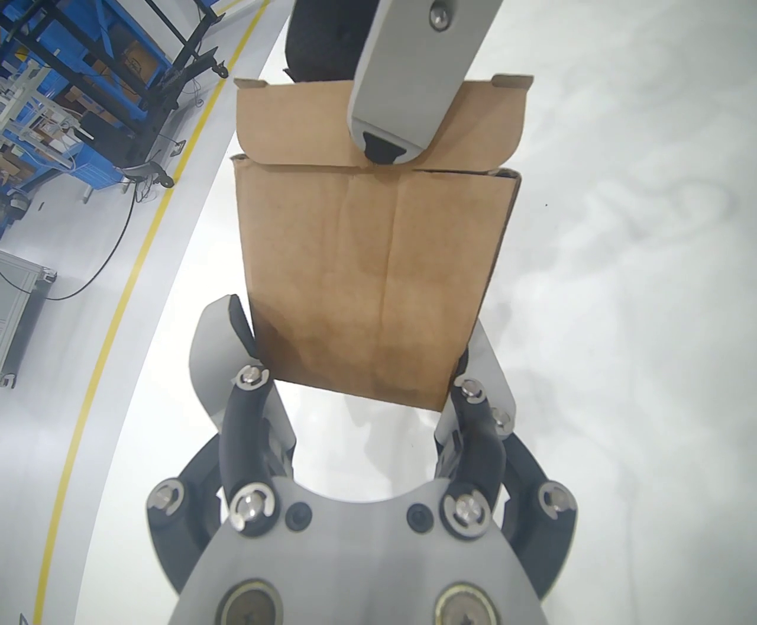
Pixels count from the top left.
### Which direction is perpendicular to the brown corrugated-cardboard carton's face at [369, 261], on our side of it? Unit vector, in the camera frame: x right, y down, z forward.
(-0.15, 0.40, -0.90)

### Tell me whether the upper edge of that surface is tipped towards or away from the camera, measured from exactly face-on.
Towards.

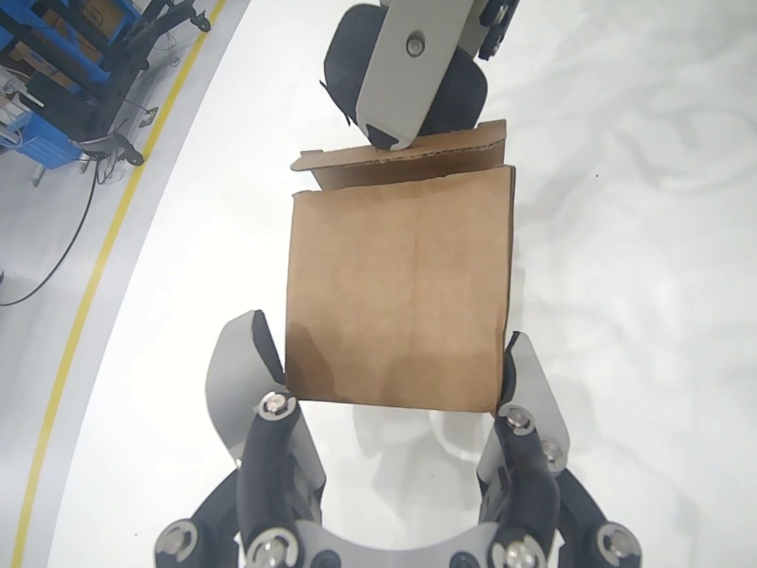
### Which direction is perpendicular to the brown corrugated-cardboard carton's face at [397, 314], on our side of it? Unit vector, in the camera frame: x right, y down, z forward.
(-0.31, -0.39, -0.87)

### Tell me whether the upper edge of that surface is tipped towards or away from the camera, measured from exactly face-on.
Away.

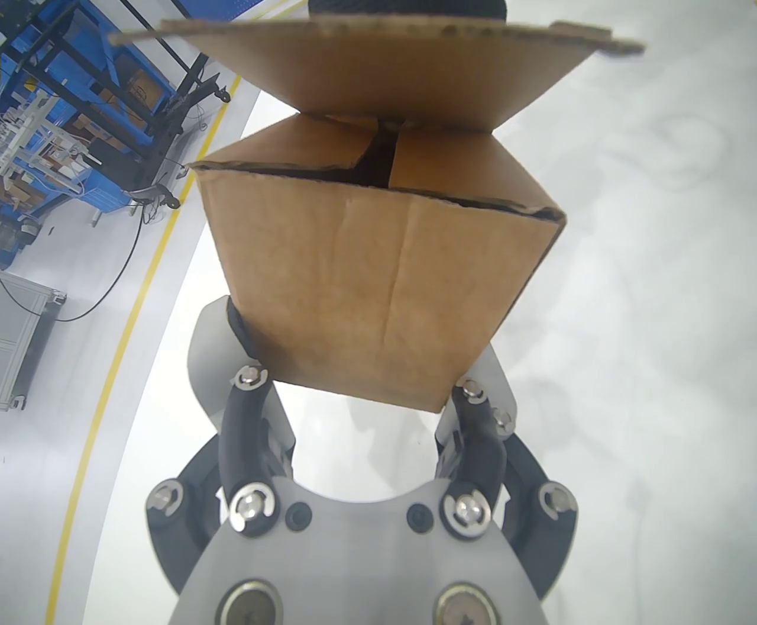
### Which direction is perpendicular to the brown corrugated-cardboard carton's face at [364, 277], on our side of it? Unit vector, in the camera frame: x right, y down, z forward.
(-0.15, 0.67, -0.72)

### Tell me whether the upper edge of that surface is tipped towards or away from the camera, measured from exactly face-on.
Towards.

